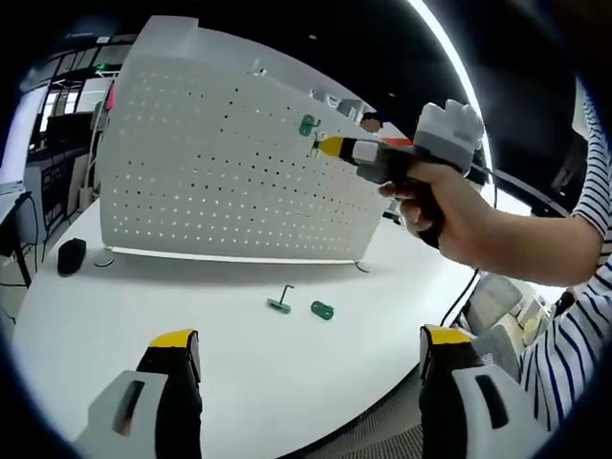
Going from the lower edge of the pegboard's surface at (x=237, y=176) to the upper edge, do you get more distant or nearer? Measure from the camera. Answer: Nearer
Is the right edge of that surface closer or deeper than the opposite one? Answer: Deeper
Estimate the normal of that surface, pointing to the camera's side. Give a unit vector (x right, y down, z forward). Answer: [0.47, 0.43, -0.77]
